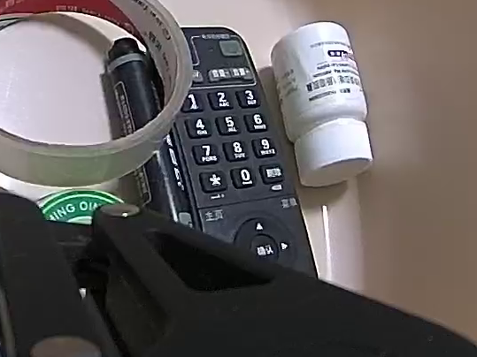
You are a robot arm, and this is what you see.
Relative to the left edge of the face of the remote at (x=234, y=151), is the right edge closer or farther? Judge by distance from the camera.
Farther

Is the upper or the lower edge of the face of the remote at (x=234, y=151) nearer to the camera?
The lower edge

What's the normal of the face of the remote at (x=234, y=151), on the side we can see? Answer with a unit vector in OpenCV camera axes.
x=0.47, y=-0.38, z=-0.79

